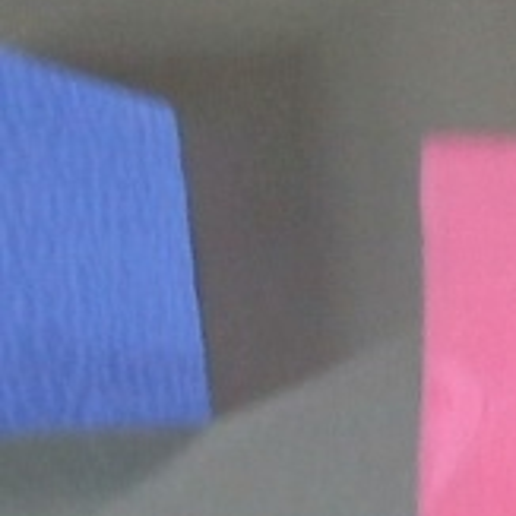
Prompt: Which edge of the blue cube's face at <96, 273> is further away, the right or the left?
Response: The right edge

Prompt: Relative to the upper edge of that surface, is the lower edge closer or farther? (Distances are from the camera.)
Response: Closer

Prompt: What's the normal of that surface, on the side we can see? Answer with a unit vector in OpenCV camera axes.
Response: [0.82, -0.11, -0.56]

